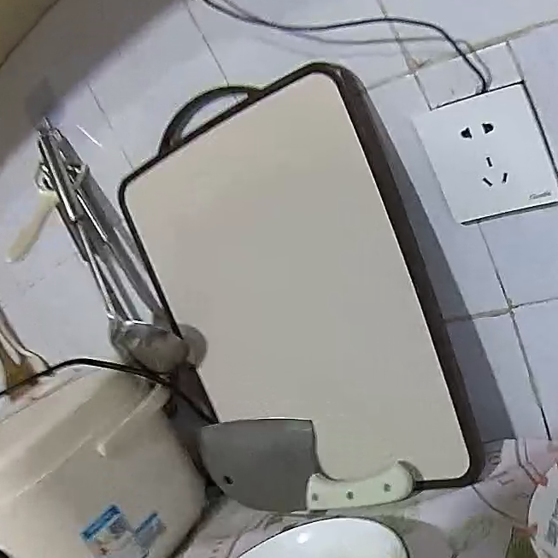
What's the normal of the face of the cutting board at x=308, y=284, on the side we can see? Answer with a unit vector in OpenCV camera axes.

x=-0.58, y=0.25, z=-0.77

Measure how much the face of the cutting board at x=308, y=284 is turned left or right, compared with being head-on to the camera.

35 degrees left

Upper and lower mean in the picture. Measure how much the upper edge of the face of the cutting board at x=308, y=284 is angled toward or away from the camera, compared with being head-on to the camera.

18 degrees toward

